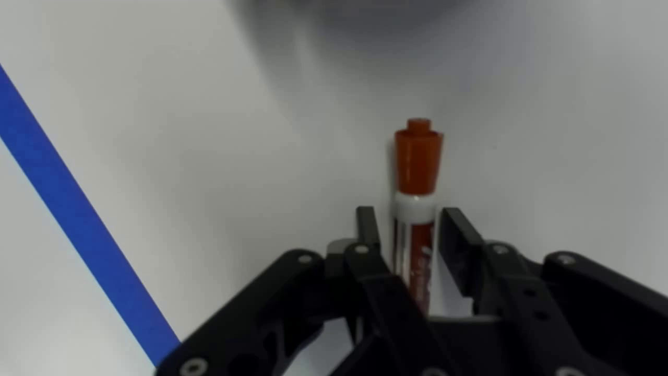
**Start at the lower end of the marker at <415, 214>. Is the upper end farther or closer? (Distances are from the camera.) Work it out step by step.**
Ends: upper <417, 118>; lower <412, 313>
Axis, lower to upper (right, down, forward): [-0.04, -0.95, -0.31]
Result: Closer.

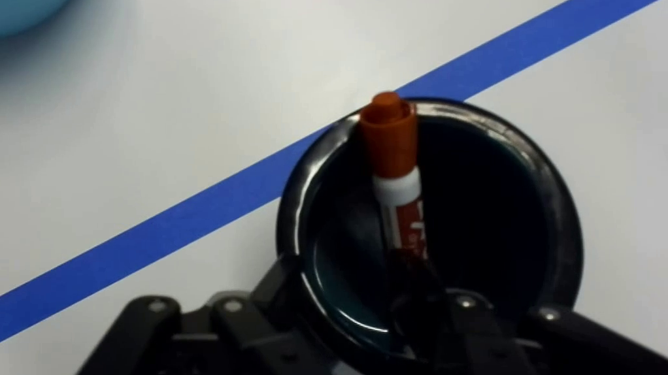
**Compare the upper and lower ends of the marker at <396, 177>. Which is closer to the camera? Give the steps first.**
Ends: upper <384, 92>; lower <409, 261>
Axis, lower to upper (right, down, forward): [-0.20, -0.81, -0.56]
Result: The upper end.

